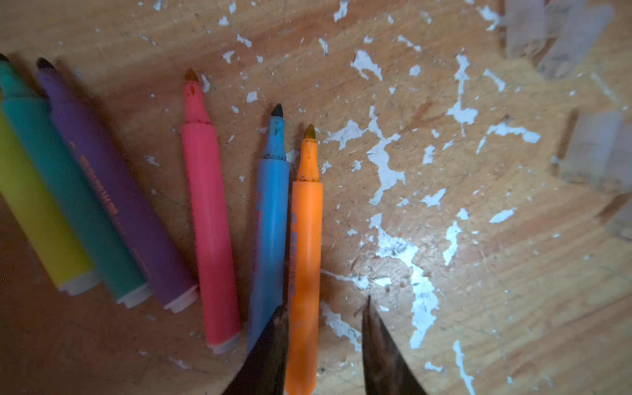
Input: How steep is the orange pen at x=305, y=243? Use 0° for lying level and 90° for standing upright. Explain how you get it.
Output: Ends: upper x=309, y=124; lower x=301, y=394
Axis, lower to upper (right, down, forward): [0.03, -1.00, 0.00]
Up: [0.05, 0.02, -1.00]
Result: 1°
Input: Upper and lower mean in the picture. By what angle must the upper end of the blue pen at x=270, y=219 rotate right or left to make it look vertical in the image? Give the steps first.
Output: Ends: upper x=278, y=103; lower x=262, y=351
Result: turn it 4° left
